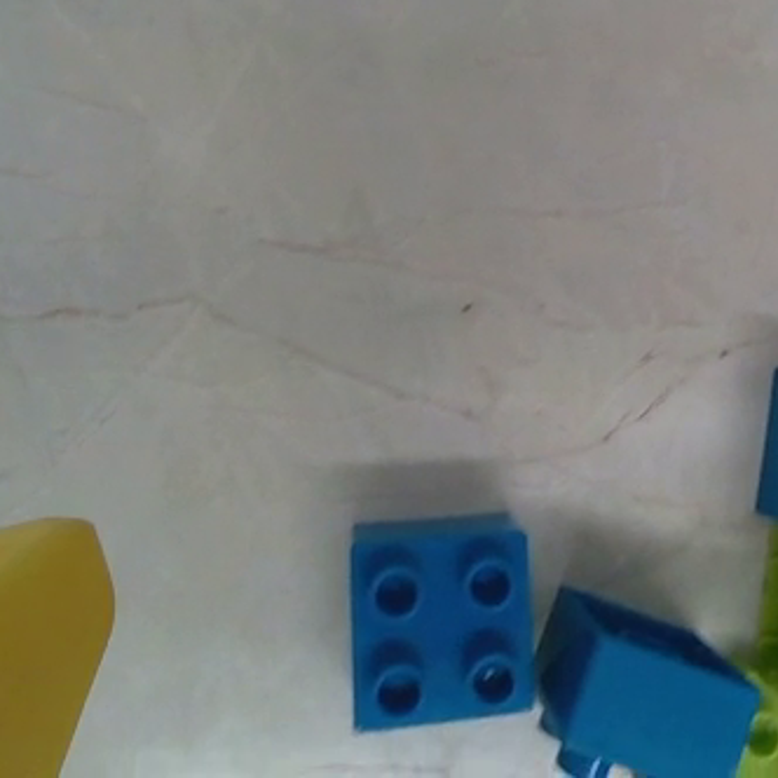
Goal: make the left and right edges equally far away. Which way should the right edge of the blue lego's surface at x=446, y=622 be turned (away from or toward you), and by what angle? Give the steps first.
Normal (right, down, forward): [0.03, 0.04, -1.00]
Result: Turn it 5 degrees toward me

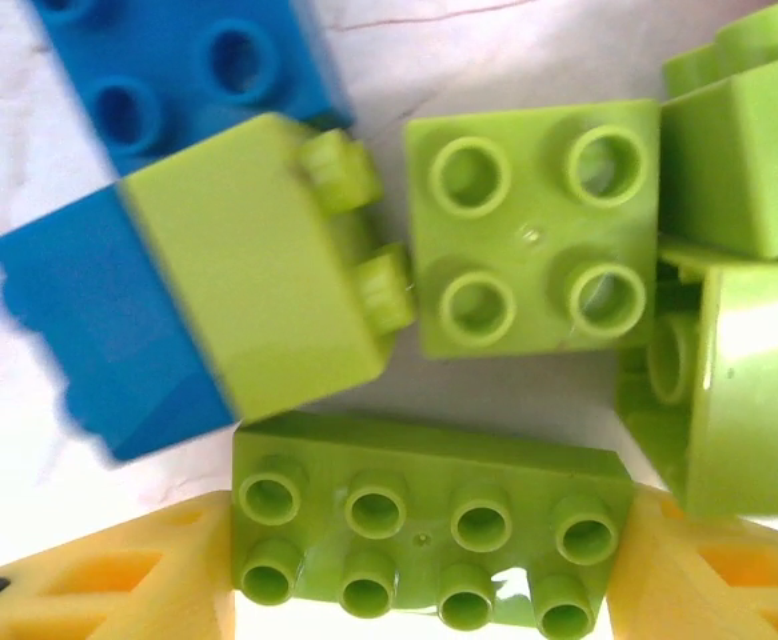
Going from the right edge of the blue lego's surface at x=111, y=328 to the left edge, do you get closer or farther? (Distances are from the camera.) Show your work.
Normal (right, down, forward): [-0.12, 0.26, -0.96]
Result: Farther

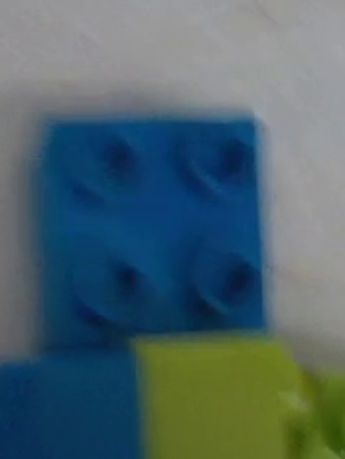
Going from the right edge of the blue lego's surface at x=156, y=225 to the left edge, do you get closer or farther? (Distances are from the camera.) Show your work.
Normal (right, down, forward): [0.30, -0.24, -0.92]
Result: Closer

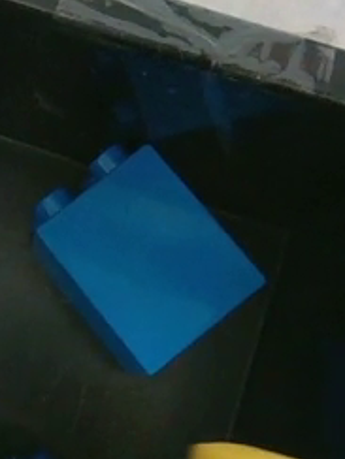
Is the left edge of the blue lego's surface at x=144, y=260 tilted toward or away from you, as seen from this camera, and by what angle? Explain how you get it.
Normal (right, down, forward): [0.17, -0.10, -0.98]
Result: 8 degrees toward me

